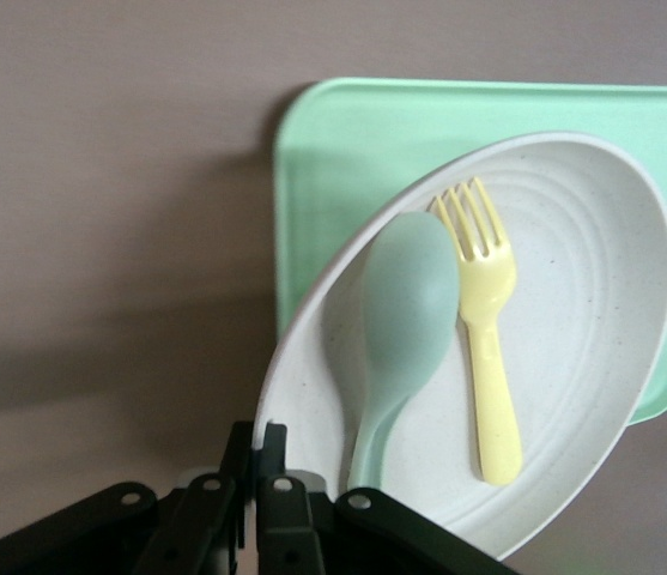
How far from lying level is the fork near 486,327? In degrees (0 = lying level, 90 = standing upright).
3°
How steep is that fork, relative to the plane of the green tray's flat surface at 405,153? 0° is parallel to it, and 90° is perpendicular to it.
2°
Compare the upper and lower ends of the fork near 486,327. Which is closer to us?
the upper end
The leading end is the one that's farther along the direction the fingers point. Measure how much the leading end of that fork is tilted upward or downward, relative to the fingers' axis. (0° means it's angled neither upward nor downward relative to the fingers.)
68° downward
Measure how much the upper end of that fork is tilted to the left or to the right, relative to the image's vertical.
4° to the left
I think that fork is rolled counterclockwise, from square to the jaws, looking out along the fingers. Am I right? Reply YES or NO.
YES
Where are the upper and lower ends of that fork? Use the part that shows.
474,177 and 498,484
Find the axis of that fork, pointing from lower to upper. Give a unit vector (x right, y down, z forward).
[-0.21, -0.86, -0.46]
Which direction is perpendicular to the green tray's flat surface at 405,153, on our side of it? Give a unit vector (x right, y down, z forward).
[0.45, 0.30, -0.84]
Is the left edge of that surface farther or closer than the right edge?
closer
